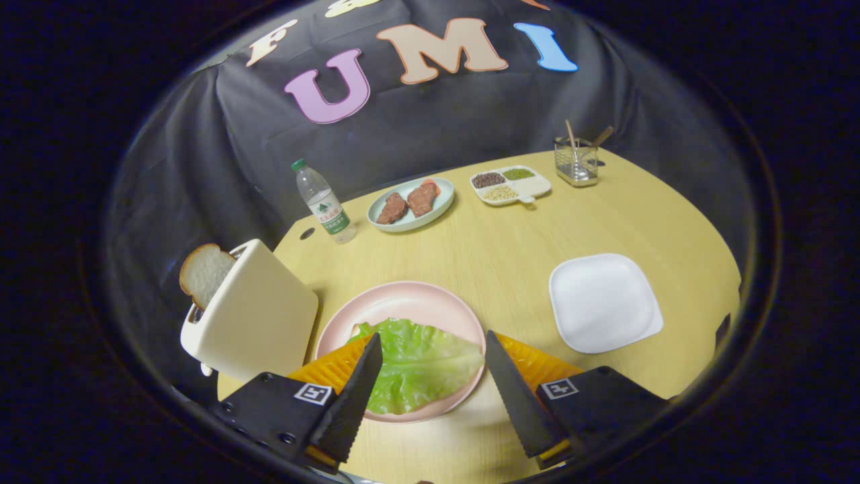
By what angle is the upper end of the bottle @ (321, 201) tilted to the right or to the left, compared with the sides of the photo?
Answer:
33° left
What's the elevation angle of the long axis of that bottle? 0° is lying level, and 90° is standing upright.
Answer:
84°
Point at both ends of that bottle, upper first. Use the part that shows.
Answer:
(296, 161) and (348, 240)
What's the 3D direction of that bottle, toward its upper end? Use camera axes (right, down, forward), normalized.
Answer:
x=-0.36, y=-0.78, z=-0.51
